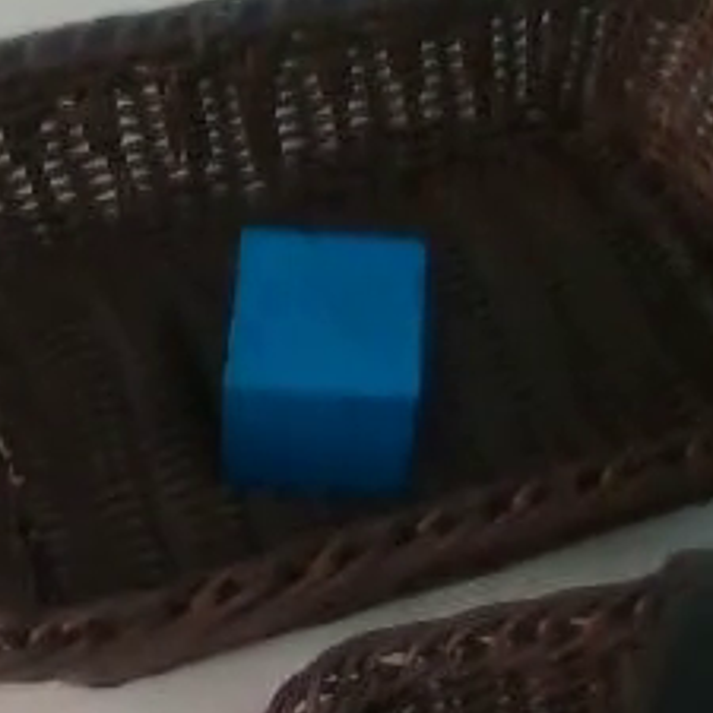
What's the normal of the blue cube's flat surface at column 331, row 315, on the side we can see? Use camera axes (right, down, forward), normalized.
x=0.06, y=-0.54, z=-0.84
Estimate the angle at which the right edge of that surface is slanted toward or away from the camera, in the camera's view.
away by 3°
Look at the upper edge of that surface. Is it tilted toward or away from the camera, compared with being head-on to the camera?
away
